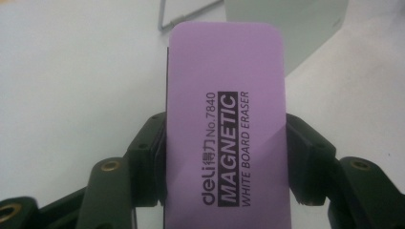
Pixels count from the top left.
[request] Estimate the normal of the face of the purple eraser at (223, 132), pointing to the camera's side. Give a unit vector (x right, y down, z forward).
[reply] x=0.04, y=-0.11, z=-0.99
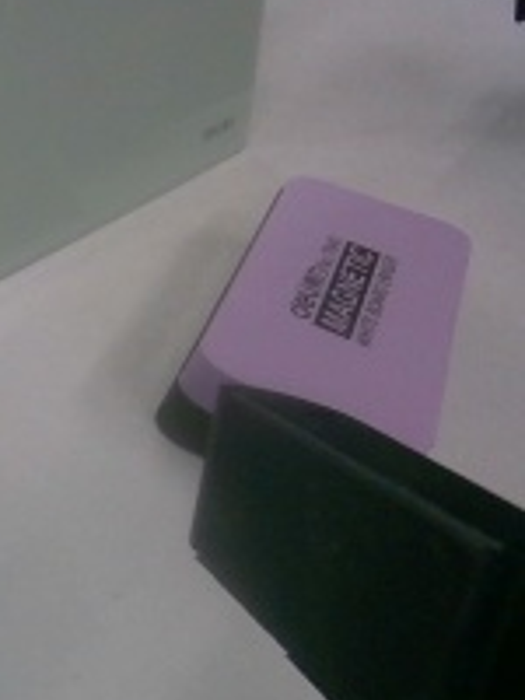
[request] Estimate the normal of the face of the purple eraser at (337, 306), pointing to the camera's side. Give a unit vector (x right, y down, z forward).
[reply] x=0.43, y=-0.70, z=-0.57
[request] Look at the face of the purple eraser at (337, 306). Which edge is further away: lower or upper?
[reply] upper
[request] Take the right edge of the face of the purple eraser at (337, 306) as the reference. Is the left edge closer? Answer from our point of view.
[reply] yes
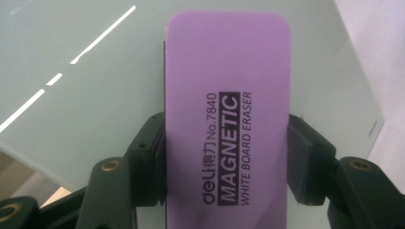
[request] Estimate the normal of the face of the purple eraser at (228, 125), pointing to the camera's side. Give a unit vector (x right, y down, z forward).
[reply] x=0.04, y=0.02, z=-1.00
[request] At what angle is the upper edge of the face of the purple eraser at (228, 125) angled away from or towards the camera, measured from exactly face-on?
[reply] 4 degrees towards
